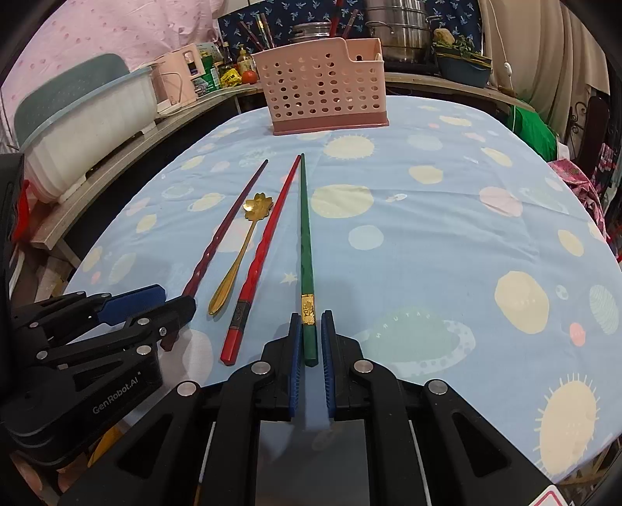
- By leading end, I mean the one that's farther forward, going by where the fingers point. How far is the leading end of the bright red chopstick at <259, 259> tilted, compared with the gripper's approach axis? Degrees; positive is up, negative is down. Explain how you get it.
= Ends: upper <299, 154>; lower <226, 365>
Axis, lower to upper (right, down, forward): [0.13, -0.73, 0.67]
Fingers: [0.00, -0.22, 0.98]
Result: 35
